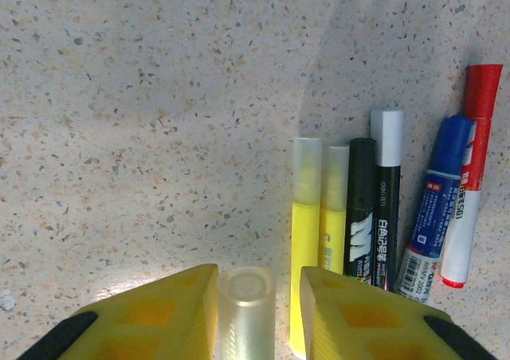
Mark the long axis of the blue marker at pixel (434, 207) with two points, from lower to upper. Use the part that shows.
(409, 298) and (459, 115)

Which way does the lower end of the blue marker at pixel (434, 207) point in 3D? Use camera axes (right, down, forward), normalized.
(-0.19, 0.97, 0.15)

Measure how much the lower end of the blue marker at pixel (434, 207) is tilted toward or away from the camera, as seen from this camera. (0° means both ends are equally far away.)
away by 7°

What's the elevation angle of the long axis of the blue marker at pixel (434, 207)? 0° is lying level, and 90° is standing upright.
2°

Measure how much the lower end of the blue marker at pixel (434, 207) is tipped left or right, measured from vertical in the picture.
left by 15°

